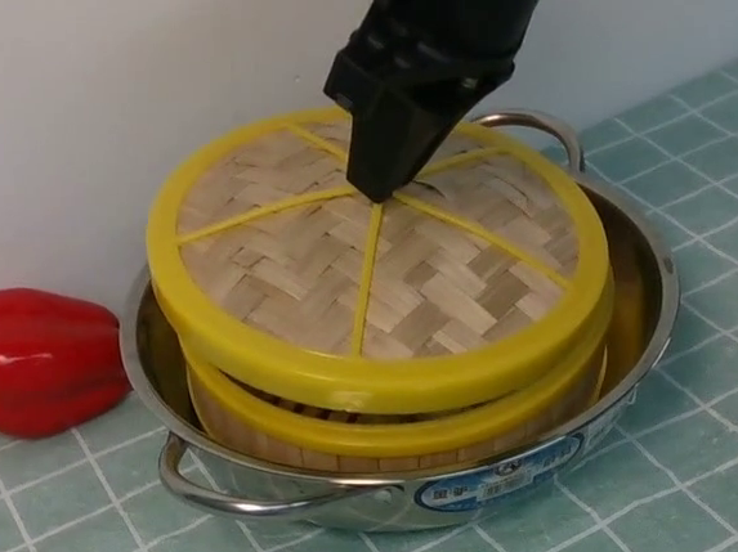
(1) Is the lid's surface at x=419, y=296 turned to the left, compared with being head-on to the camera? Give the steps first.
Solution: Normal (right, down, forward): (0.10, -0.76, -0.64)
Result: No
